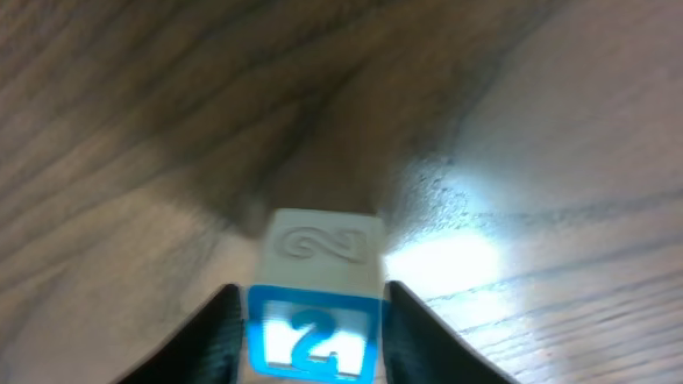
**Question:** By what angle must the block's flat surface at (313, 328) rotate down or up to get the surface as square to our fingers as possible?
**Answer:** Turn it 4 deg down

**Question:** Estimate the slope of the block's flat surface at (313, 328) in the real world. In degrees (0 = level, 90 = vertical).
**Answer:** 6 deg

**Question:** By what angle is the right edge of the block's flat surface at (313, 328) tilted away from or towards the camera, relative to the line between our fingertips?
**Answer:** 6 deg towards

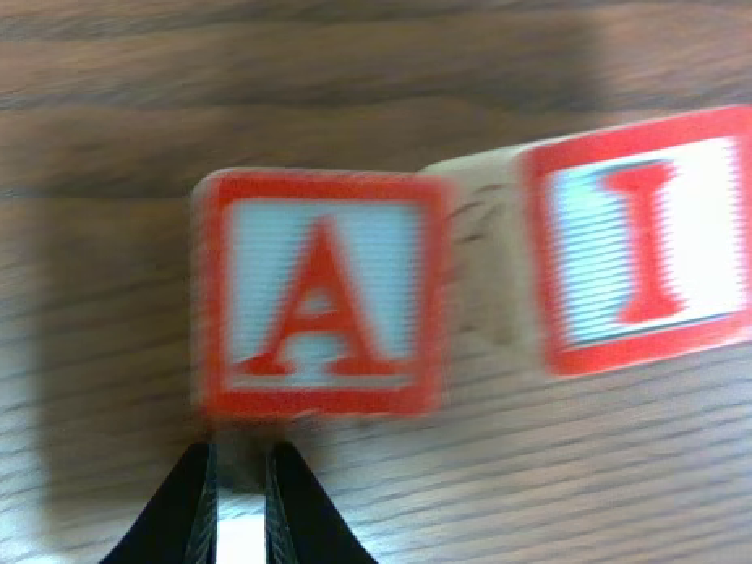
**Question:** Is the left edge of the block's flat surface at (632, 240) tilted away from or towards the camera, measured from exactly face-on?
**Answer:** Towards

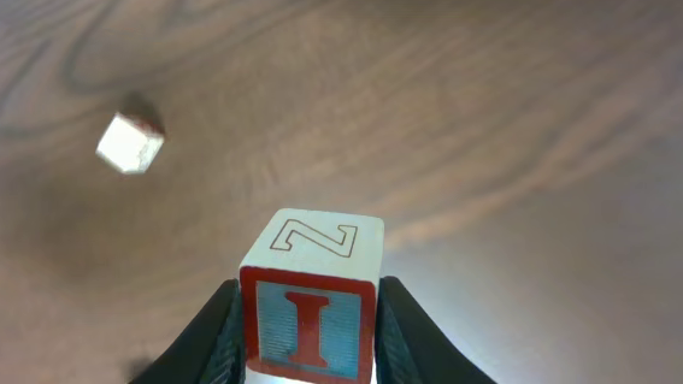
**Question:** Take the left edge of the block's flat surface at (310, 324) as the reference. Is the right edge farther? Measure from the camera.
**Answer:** No

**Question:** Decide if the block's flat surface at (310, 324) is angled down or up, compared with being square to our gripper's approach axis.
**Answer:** Up

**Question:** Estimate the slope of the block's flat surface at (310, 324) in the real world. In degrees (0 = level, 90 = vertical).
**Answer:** 15 deg

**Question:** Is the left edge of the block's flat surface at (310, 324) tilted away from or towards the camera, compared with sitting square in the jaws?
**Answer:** Away

